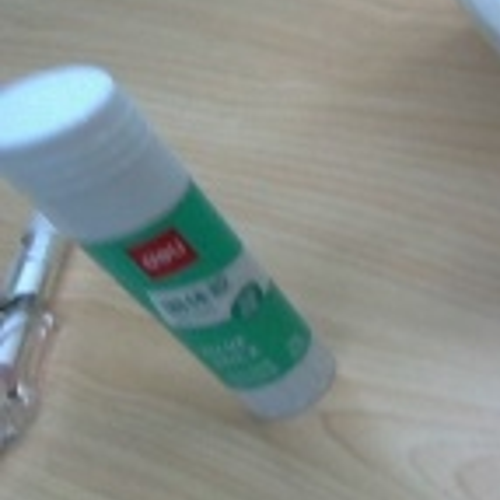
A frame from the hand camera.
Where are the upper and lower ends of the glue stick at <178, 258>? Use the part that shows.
<13, 84> and <311, 401>
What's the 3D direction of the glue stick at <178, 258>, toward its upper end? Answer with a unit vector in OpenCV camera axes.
(-0.47, -0.68, -0.57)
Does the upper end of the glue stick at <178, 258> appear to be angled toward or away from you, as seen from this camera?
toward me
